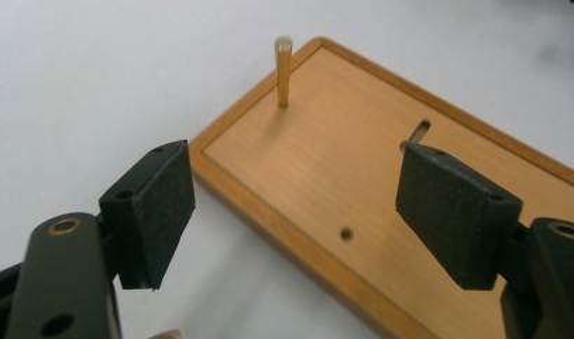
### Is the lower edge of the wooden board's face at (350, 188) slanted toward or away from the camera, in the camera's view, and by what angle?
27 degrees toward the camera

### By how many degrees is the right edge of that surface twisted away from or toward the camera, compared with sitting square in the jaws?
2 degrees away from the camera

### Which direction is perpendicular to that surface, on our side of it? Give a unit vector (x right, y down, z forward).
[0.06, -0.50, -0.87]

